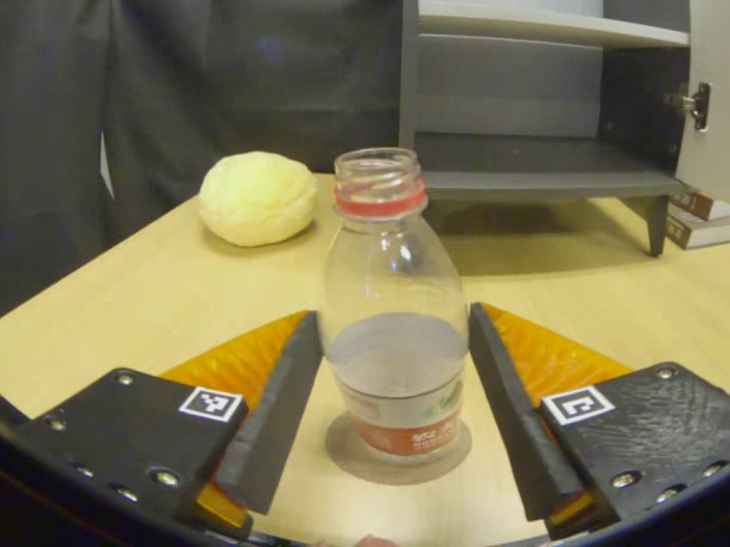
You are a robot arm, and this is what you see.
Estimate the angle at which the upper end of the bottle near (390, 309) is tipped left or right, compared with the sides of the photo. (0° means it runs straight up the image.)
6 deg left
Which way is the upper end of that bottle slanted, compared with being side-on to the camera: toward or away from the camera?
Toward the camera
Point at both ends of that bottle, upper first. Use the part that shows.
(375, 148) and (408, 464)
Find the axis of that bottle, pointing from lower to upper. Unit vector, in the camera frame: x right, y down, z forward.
[-0.08, -0.96, -0.25]
